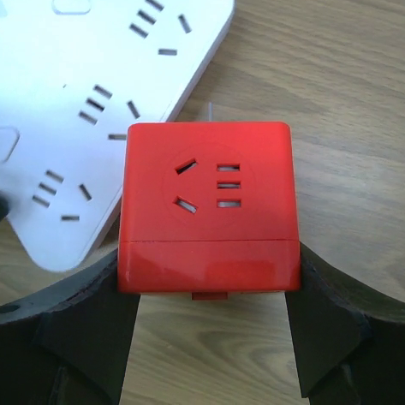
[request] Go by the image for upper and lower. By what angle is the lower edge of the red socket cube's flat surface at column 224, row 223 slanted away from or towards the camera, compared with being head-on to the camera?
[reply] Towards the camera by 11 degrees
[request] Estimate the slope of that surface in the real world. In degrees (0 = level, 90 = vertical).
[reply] 21 degrees
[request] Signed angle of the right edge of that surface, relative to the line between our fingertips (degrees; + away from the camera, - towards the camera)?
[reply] 1
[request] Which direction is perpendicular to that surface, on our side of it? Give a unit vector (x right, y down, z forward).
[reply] x=-0.05, y=-0.26, z=-0.96
